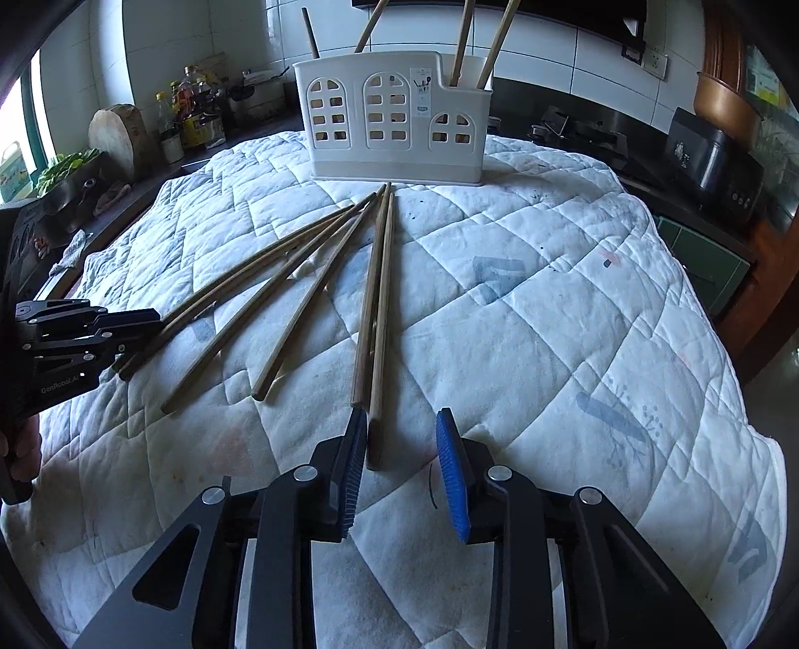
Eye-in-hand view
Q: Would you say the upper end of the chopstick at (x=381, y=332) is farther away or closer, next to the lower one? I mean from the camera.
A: farther away
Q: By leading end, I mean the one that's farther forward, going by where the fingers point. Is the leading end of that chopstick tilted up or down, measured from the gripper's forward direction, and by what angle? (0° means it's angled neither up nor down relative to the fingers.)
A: up by 38°
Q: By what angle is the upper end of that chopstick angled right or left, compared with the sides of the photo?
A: right by 4°
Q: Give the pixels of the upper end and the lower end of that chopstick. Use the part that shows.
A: (x=392, y=194) and (x=373, y=470)
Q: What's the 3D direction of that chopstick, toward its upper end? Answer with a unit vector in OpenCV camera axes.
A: (0.02, -0.77, 0.64)
